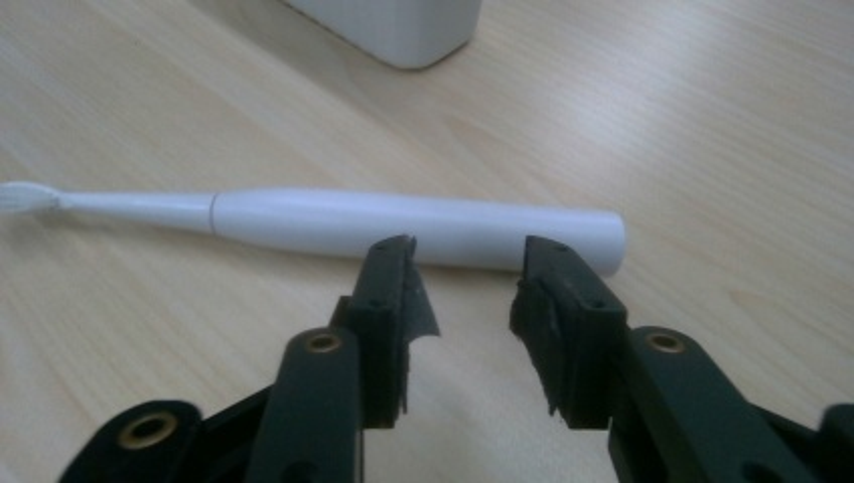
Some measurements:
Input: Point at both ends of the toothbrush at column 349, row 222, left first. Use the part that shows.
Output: column 0, row 200 and column 624, row 239
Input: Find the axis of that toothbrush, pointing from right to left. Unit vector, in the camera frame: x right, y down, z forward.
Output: x=-1.00, y=-0.06, z=-0.02
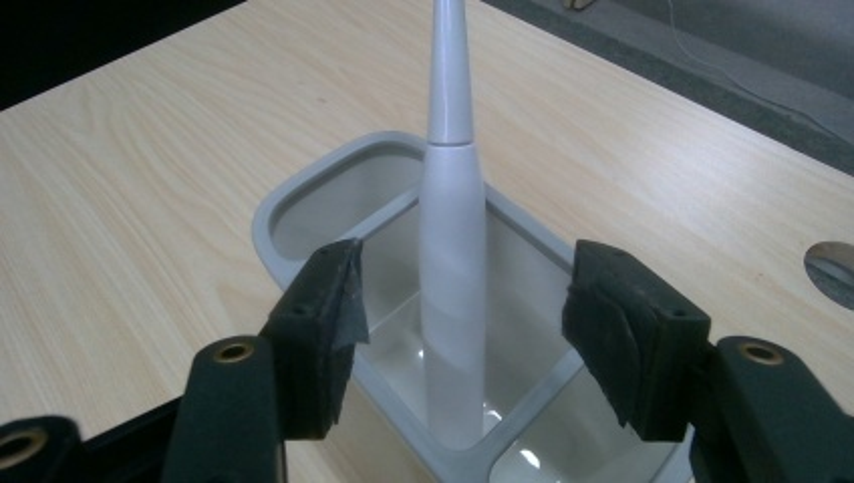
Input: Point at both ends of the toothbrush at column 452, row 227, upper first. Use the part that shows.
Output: column 451, row 0 and column 452, row 447
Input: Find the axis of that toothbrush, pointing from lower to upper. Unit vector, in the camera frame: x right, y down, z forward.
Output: x=-0.02, y=-0.96, z=-0.29
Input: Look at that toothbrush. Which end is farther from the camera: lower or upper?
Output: The lower end
